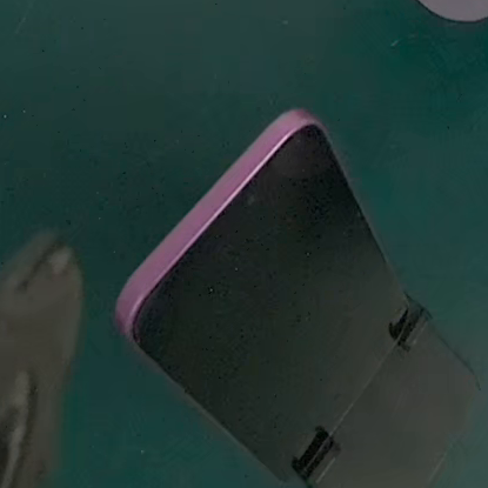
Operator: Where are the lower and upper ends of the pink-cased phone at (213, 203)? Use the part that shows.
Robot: (109, 317) and (304, 104)
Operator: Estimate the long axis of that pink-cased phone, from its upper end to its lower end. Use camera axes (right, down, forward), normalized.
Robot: (-0.70, 0.71, -0.08)
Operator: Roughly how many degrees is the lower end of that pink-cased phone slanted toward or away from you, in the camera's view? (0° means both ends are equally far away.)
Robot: toward by 5°
